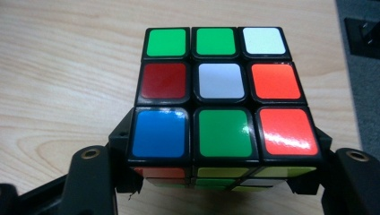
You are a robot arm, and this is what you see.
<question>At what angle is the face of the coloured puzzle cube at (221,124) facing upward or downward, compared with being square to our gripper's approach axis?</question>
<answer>Up by 41°.</answer>
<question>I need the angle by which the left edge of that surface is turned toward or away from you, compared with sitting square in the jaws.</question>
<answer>Away by 1°.</answer>
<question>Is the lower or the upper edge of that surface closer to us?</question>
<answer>Lower.</answer>
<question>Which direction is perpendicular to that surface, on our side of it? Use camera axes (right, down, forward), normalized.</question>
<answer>(-0.01, -0.39, -0.92)</answer>
